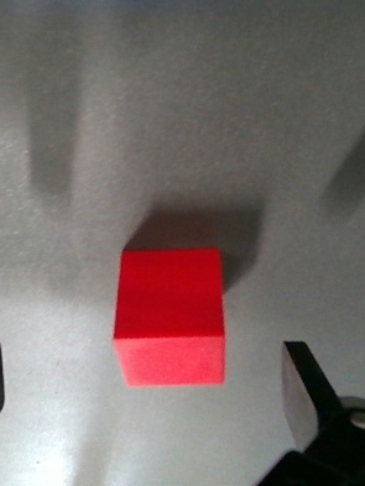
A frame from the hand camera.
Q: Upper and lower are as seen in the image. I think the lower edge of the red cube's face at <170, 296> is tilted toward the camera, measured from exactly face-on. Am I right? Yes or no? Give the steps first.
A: Normal (right, down, forward): (-0.06, -0.64, -0.76)
Result: Yes.
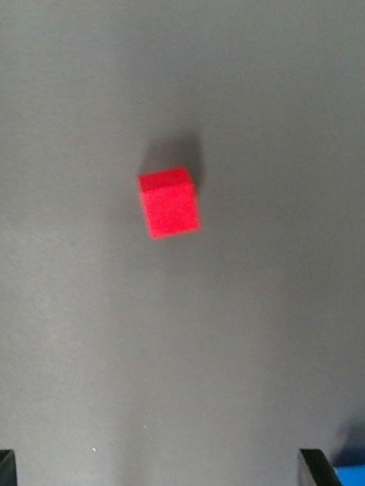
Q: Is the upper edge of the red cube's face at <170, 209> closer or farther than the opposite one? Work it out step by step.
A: Normal (right, down, forward): (0.02, 0.38, -0.92)
Result: Closer.
